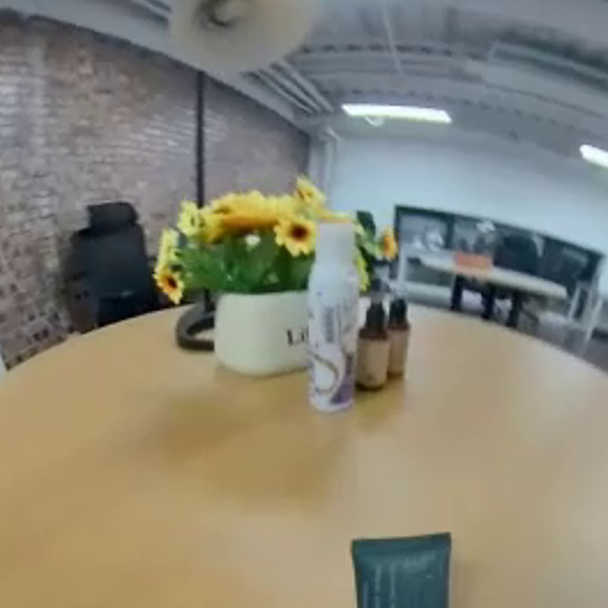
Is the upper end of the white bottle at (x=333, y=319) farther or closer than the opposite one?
closer
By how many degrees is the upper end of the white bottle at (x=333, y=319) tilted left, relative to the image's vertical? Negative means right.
-2
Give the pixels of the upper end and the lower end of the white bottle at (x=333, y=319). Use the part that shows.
(x=337, y=221) and (x=331, y=411)
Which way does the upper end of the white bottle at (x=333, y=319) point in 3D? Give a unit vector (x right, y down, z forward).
x=0.00, y=-0.99, z=-0.12
